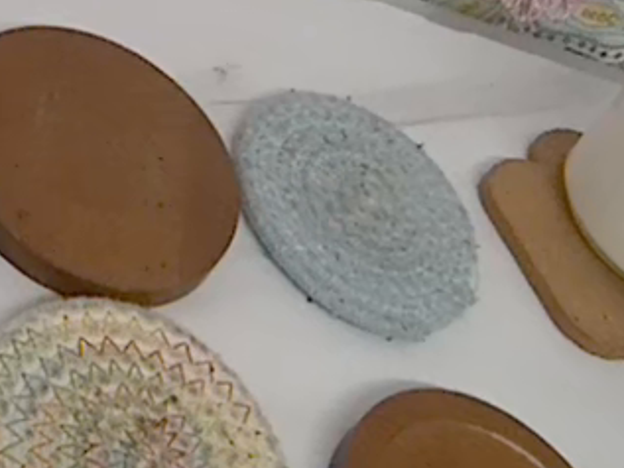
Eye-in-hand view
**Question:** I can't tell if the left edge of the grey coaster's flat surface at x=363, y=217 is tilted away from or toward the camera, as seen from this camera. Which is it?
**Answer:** toward

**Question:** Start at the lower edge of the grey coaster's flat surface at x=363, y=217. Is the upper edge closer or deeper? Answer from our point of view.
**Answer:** deeper

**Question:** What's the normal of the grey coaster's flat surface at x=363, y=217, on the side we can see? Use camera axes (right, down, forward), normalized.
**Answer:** [0.50, -0.60, -0.62]

